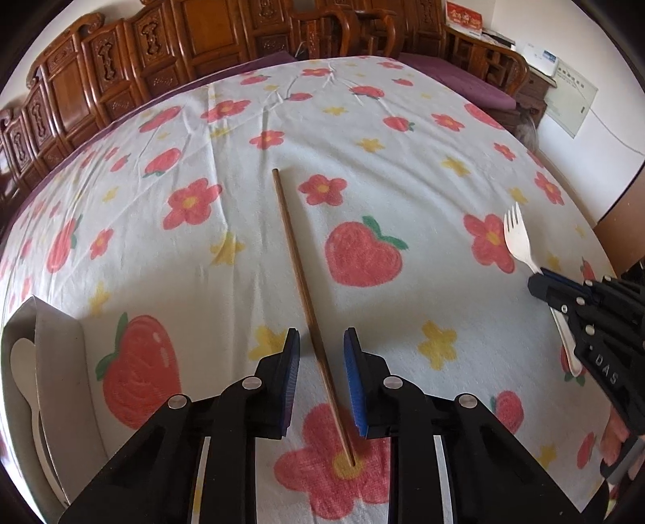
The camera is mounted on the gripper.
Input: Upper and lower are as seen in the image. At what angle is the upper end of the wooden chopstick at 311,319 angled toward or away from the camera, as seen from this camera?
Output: Away from the camera by 25 degrees.
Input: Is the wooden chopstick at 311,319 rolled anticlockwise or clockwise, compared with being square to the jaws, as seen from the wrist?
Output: Anticlockwise.
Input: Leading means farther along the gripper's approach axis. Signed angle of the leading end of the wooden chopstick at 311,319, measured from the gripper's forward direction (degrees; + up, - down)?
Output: 48
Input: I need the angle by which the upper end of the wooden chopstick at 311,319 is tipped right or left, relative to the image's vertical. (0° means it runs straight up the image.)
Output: Left by 15 degrees.
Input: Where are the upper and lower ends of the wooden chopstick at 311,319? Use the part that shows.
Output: 275,168 and 352,466
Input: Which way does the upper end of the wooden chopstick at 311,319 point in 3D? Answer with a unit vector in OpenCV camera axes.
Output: x=-0.26, y=-0.84, z=0.47
